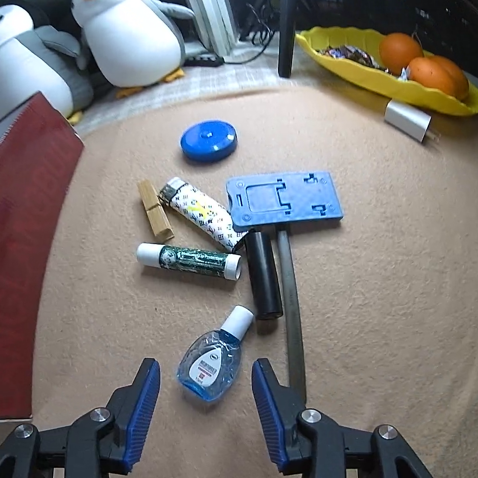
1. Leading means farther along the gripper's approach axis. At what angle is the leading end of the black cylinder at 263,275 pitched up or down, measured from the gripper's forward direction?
Up by 59°.
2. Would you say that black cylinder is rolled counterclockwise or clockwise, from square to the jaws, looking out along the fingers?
Counterclockwise.
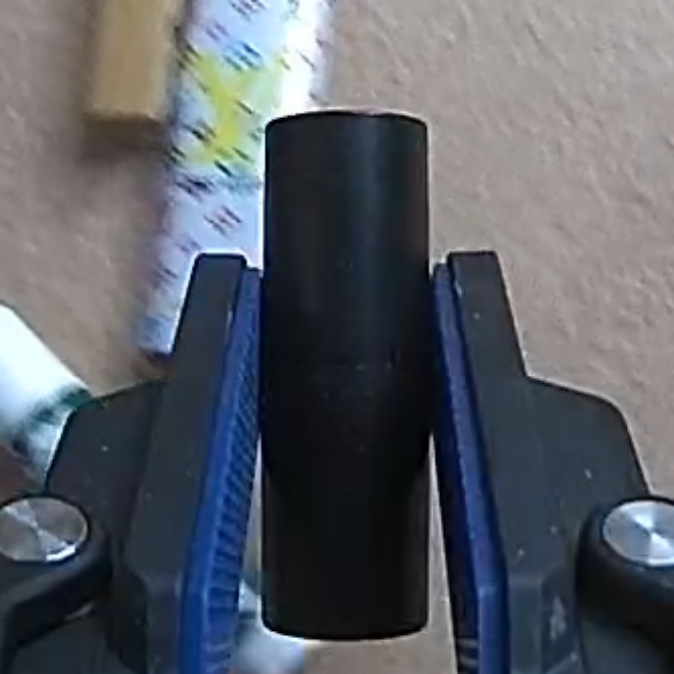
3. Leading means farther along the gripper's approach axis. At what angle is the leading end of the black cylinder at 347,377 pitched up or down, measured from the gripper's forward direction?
Up by 65°.
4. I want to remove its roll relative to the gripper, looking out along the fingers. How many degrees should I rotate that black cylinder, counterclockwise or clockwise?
Turn it counterclockwise by 3°.
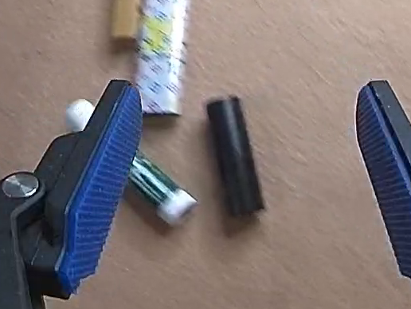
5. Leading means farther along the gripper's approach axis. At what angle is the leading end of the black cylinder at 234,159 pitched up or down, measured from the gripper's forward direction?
Up by 47°.
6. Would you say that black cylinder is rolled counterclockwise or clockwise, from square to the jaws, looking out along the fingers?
Counterclockwise.
